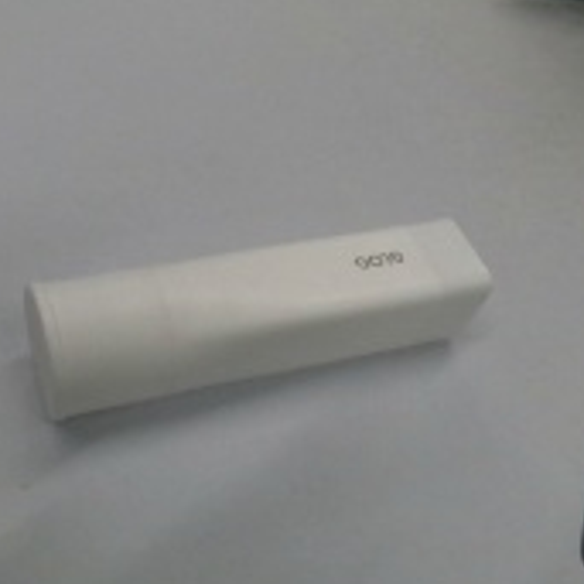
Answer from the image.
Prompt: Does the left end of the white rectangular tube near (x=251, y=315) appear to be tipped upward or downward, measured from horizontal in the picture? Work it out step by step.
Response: Ends: left (x=30, y=360); right (x=490, y=267)
Result: Down.

